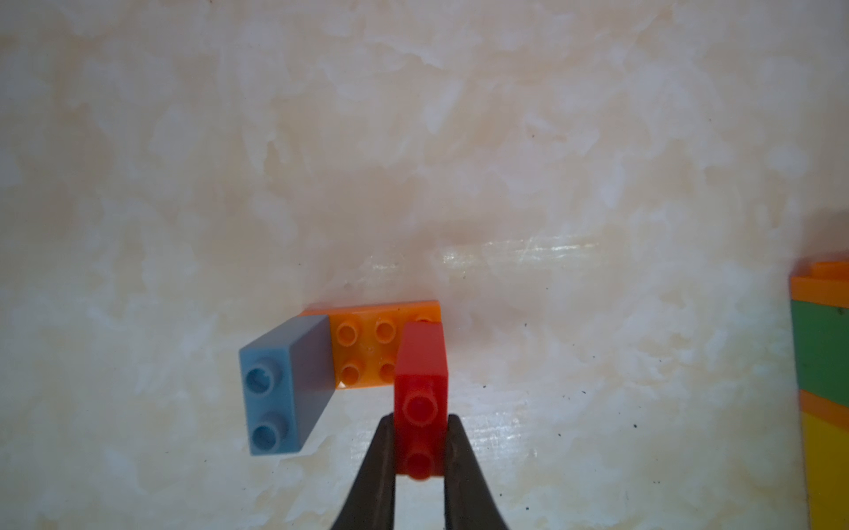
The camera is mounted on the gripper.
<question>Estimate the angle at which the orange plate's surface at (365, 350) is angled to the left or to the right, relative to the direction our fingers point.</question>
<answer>0 degrees.</answer>
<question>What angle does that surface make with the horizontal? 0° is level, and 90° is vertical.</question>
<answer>3 degrees.</answer>
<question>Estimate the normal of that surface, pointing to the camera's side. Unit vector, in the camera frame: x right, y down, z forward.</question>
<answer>[0.01, 0.02, -1.00]</answer>
